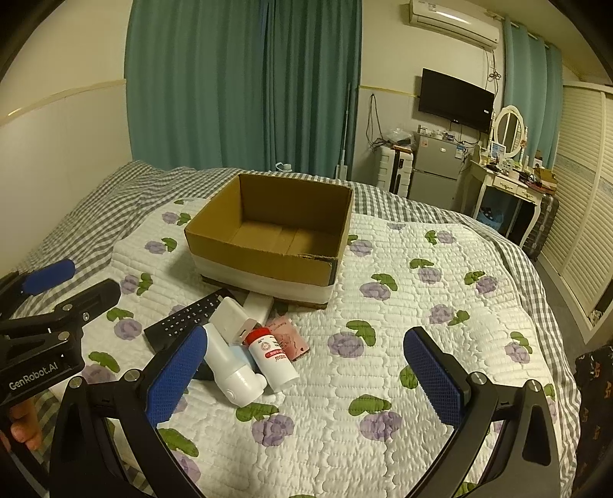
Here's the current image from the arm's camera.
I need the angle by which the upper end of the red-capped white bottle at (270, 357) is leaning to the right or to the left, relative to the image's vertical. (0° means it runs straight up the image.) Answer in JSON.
{"direction": "left", "degrees": 31}
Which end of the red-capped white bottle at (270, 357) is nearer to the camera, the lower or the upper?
Lower
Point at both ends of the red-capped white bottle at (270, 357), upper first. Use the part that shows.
(253, 328) and (288, 386)
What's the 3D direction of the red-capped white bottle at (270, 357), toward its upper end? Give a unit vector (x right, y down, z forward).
(-0.54, -0.62, 0.57)
